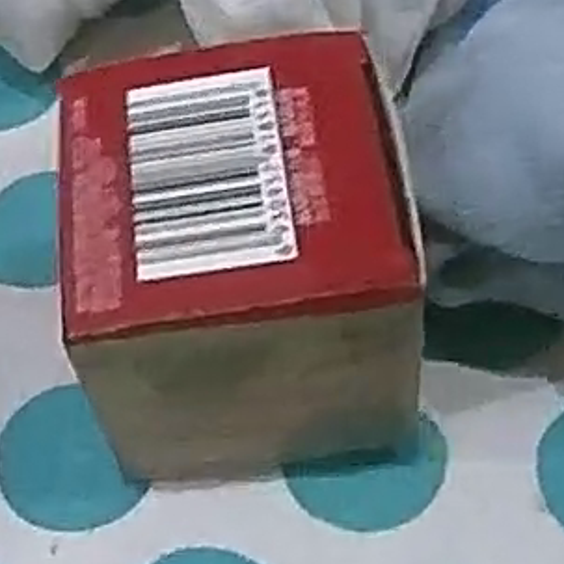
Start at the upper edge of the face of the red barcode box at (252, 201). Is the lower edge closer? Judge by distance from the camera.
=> Yes.
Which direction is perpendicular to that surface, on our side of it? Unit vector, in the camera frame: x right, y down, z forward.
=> [-0.06, -0.52, -0.85]
